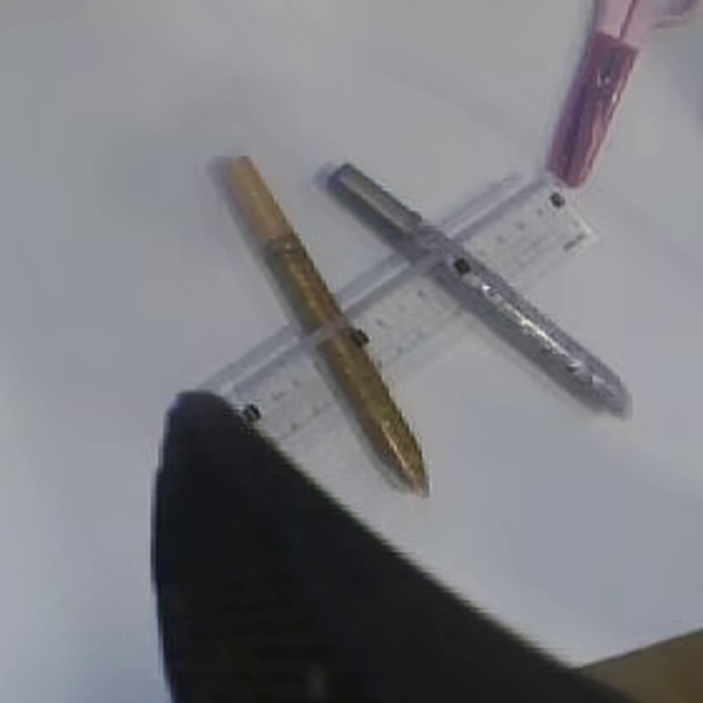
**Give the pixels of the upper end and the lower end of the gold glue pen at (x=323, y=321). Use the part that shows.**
(x=232, y=161) and (x=421, y=495)

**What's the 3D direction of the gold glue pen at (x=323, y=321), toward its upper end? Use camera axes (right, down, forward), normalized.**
[-0.46, -0.89, -0.03]

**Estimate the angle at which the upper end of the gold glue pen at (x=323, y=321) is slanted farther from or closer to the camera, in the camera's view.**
0°.

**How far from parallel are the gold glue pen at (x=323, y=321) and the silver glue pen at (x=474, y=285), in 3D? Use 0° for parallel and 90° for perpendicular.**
24°.

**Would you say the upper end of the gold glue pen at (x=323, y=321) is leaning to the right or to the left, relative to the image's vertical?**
Left.

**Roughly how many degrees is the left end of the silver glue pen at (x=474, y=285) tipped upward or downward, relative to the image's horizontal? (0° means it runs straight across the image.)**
Up by 39°.

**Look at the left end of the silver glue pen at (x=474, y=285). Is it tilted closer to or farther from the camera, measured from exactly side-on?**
Closer.

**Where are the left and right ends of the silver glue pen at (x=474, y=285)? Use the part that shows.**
(x=333, y=171) and (x=631, y=412)

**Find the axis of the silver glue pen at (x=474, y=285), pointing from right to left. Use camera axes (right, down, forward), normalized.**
[-0.74, -0.64, -0.22]

